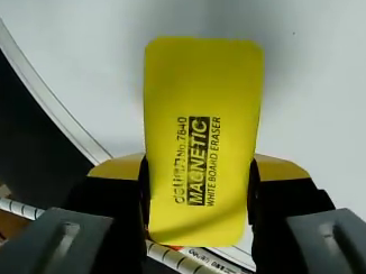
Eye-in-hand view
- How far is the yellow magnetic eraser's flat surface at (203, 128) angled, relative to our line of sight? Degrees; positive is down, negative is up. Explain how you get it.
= Normal (right, down, forward): x=-0.03, y=0.29, z=-0.96
Result: 15
